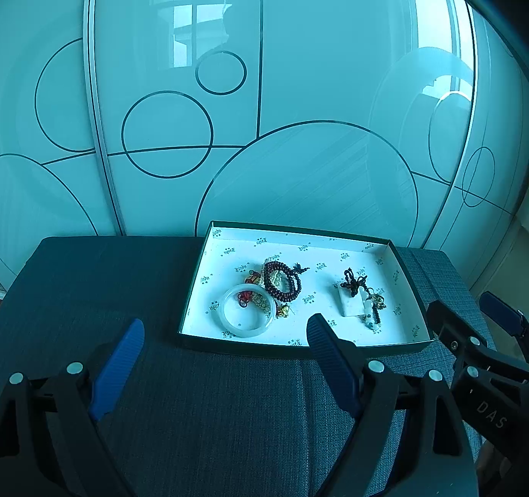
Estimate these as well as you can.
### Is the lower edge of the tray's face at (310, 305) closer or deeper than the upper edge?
closer

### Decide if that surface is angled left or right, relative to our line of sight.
right

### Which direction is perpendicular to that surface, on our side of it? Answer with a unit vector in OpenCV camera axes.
[0.12, -0.76, -0.64]

